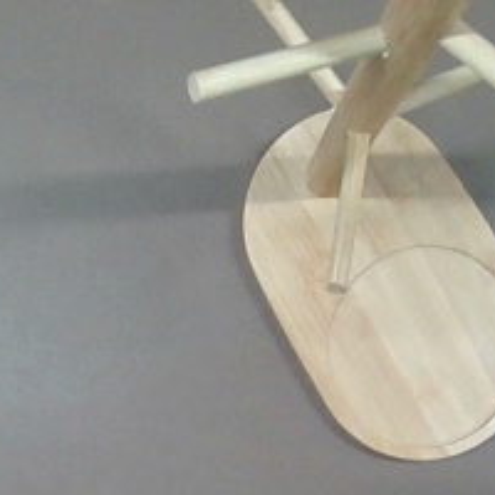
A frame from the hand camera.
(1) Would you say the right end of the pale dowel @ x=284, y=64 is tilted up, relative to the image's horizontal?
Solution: yes
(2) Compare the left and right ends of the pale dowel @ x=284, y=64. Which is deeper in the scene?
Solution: right
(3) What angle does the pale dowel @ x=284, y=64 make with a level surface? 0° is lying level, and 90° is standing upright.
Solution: 22°
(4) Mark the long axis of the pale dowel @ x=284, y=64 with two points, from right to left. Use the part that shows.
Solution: x=384, y=37 and x=188, y=89
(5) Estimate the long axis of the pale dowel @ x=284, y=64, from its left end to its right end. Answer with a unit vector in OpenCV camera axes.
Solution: [0.84, -0.26, 0.47]
